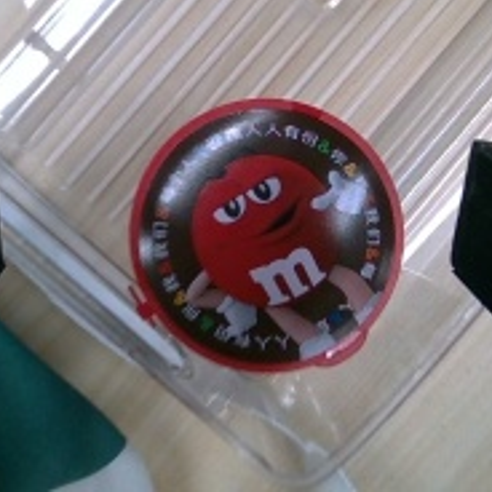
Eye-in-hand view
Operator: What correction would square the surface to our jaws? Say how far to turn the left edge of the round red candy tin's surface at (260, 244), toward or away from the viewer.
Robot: turn it toward the viewer by 2°
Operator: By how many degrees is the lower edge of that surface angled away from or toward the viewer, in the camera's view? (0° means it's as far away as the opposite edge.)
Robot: away by 2°
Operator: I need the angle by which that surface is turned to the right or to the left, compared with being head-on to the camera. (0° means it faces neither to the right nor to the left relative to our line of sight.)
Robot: right by 5°
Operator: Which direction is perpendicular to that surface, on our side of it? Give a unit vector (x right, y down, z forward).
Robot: [0.06, 0.04, -1.00]
